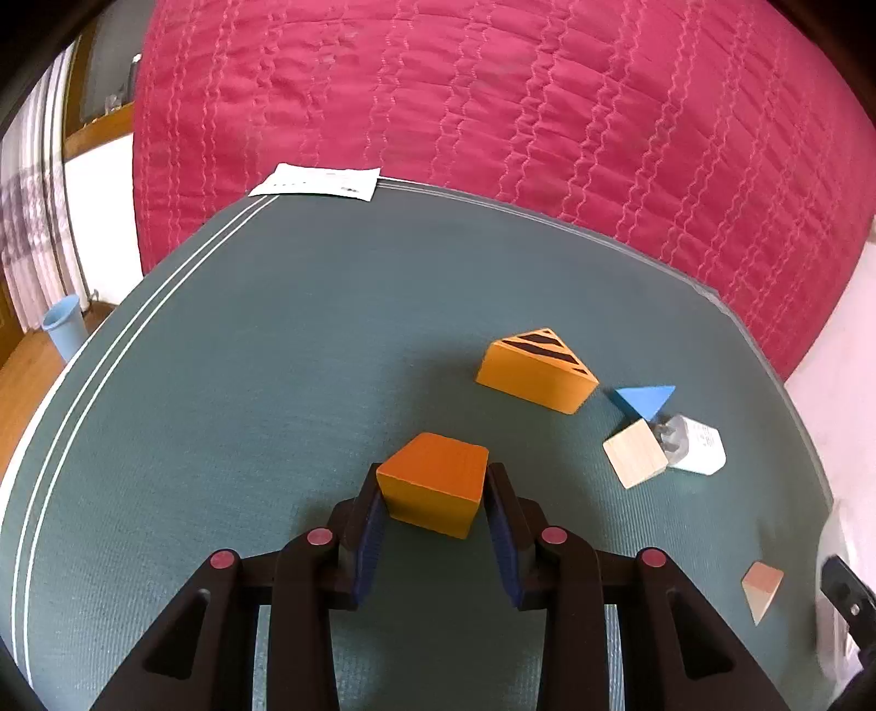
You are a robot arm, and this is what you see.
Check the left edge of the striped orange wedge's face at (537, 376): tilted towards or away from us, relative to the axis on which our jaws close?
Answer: away
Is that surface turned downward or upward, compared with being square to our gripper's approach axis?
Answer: down
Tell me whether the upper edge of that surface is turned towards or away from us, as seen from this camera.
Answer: towards
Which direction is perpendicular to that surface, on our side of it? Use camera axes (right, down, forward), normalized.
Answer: [-0.23, 0.60, -0.77]
